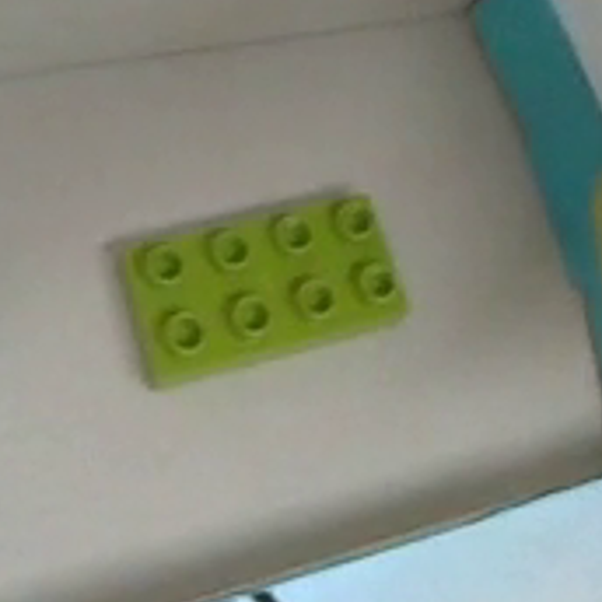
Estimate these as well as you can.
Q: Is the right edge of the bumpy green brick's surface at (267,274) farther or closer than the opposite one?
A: Farther
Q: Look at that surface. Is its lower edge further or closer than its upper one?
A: Closer
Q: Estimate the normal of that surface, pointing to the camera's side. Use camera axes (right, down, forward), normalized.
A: (0.26, -0.33, -0.91)
